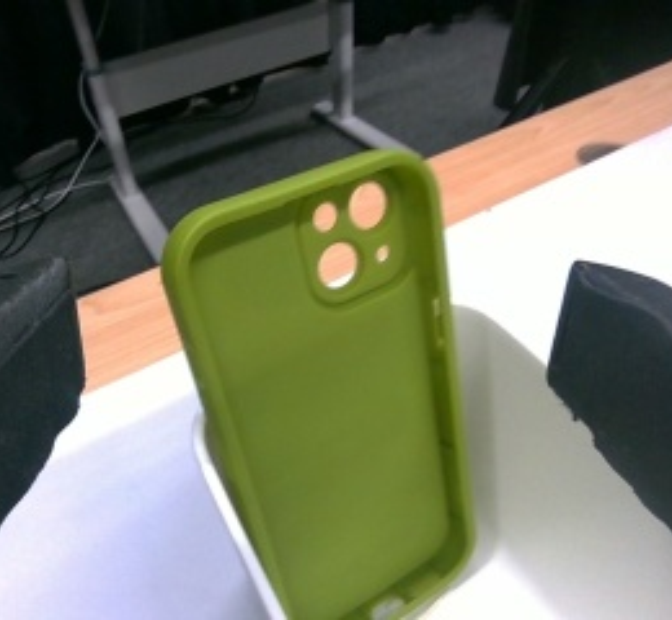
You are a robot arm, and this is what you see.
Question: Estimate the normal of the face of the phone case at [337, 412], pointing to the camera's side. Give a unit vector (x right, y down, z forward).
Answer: [0.52, 0.26, -0.82]

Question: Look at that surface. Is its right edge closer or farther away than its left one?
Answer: Farther away

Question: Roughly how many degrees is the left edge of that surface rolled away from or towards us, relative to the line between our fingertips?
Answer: 25° towards us

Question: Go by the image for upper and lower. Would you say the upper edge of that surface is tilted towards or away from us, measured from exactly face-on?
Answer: Towards us

